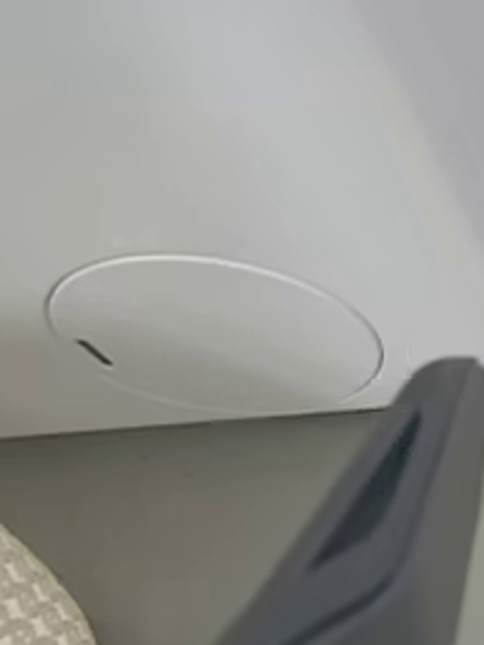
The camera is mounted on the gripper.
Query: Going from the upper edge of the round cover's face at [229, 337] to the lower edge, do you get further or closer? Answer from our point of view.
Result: Further.
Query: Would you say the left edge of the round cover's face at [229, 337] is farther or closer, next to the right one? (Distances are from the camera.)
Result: Farther.
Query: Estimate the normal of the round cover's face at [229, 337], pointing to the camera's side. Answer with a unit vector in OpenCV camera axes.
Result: [-0.17, 0.87, -0.45]
